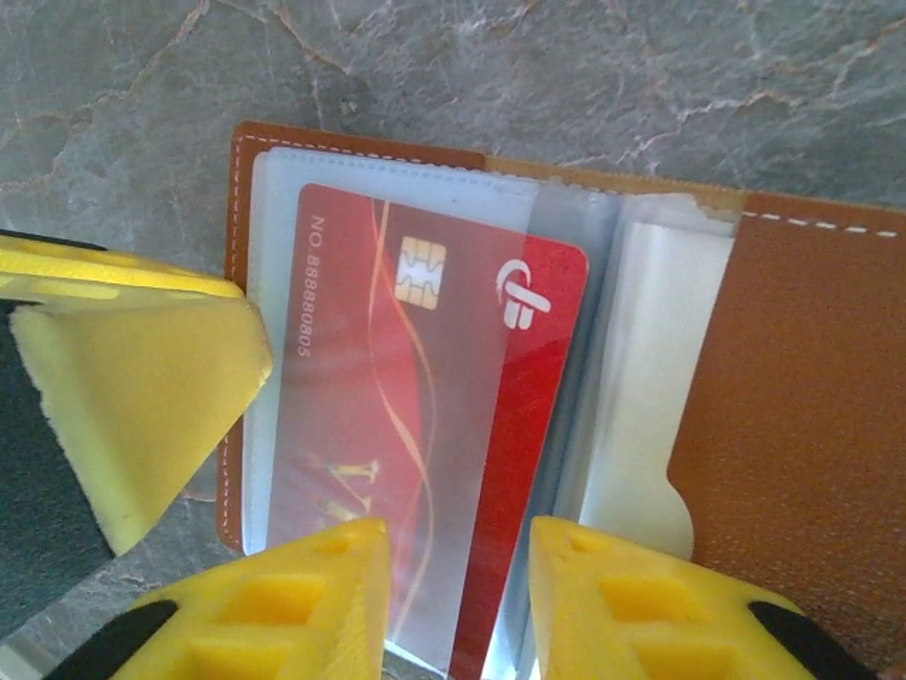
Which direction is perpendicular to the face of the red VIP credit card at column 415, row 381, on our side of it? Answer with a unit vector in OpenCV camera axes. (-0.45, 0.20, -0.87)
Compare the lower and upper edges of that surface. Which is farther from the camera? The lower edge
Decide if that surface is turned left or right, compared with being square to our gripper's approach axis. Left
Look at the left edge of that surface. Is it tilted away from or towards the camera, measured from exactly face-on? Away from the camera
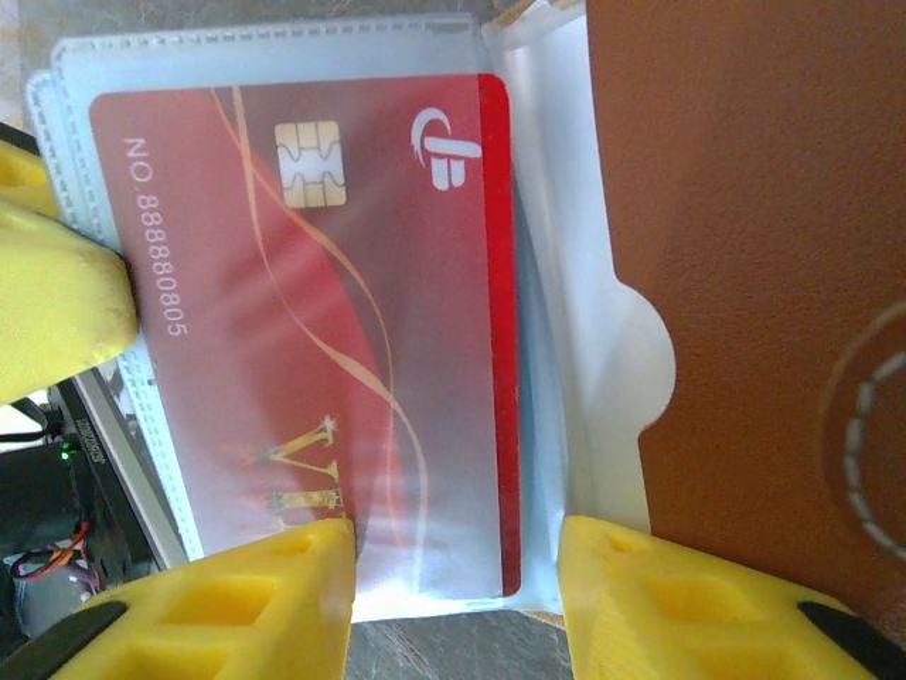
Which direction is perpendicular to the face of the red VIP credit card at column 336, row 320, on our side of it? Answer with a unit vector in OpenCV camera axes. (0.01, 0.31, -0.95)
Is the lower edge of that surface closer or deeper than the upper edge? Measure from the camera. Deeper
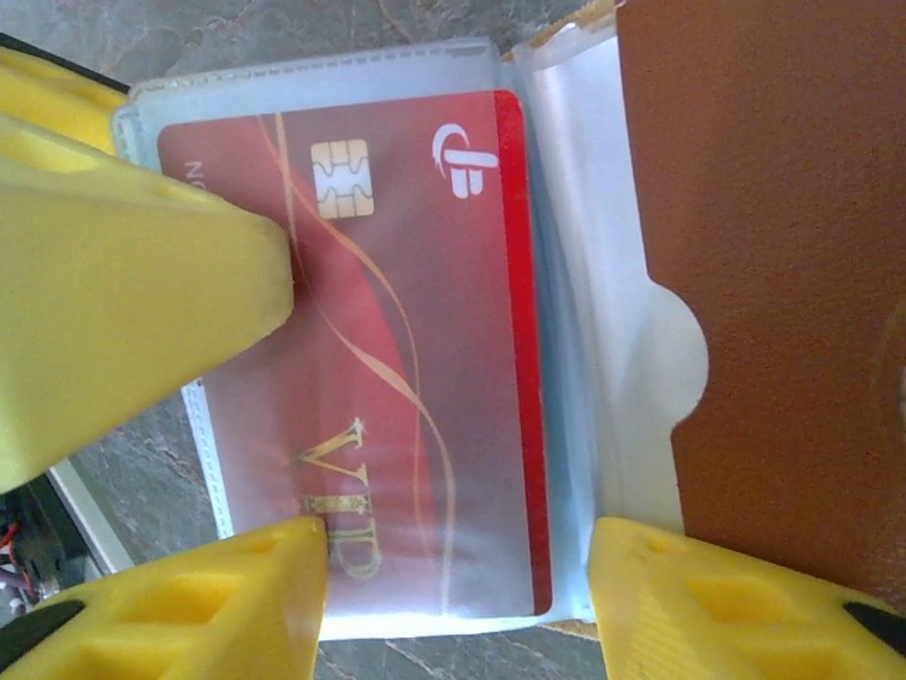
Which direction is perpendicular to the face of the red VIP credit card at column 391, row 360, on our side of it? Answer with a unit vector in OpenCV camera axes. (-0.07, 0.22, -0.97)
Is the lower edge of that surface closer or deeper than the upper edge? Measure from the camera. Deeper
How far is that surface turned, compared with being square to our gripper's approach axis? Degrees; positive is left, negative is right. 4
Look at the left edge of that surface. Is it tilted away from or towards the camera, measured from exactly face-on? Away from the camera
